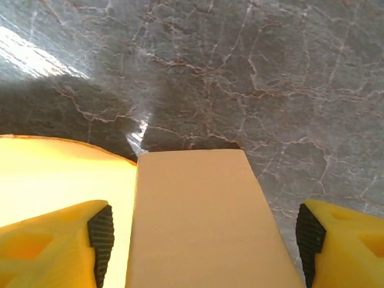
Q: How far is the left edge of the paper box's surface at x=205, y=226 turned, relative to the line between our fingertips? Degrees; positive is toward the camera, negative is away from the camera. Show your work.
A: Normal (right, down, forward): [0.01, -0.84, -0.55]
Line between the fingertips: [1.00, 0.00, -0.04]
Result: 2
